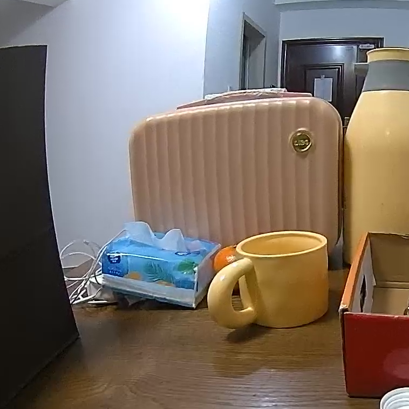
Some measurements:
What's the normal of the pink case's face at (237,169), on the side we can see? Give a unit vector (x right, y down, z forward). x=-0.34, y=0.17, z=-0.93
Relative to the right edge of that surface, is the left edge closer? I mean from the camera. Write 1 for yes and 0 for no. 0
